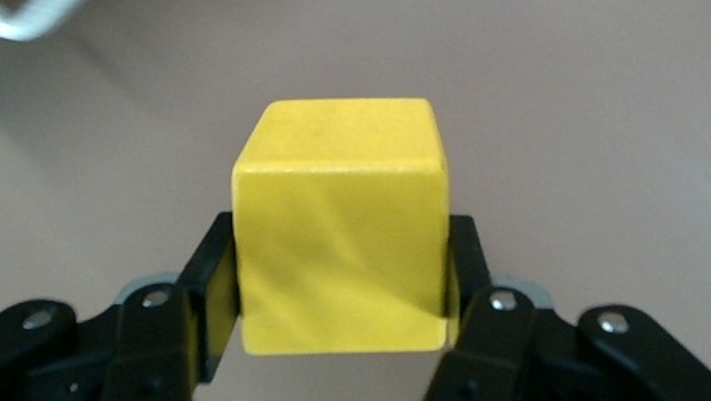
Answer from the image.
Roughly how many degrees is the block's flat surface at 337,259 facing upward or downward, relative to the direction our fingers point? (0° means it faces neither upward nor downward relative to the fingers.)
0°.
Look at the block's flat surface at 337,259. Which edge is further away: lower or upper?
Lower.
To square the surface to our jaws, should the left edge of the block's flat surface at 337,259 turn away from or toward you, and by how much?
0°.
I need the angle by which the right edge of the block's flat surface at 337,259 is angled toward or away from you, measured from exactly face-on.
Toward by 4°.
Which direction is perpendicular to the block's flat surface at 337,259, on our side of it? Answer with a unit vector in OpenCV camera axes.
(-0.04, 0.38, -0.93)
